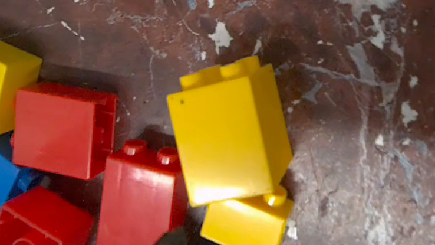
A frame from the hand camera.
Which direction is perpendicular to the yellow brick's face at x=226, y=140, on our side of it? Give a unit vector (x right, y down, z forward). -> (-0.37, 0.25, -0.89)
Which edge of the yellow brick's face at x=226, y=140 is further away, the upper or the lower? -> lower
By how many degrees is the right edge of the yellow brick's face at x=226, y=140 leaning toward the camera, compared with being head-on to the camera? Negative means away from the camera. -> 21
